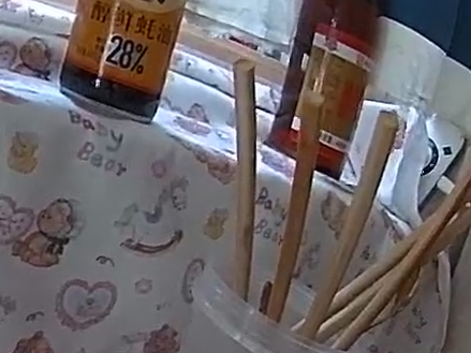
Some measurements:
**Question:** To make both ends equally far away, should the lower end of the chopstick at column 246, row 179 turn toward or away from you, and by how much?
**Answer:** Turn it 41 deg toward me.

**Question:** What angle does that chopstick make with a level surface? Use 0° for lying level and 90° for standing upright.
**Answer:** 54 deg.

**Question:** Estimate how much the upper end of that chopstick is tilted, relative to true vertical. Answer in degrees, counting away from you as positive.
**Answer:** -34

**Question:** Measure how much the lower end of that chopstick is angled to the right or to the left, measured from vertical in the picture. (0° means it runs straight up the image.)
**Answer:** 1 deg to the left.

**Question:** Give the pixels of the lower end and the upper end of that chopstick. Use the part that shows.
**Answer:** column 239, row 300 and column 242, row 59

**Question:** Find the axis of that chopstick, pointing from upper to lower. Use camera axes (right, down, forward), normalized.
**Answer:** [-0.02, 0.78, 0.63]

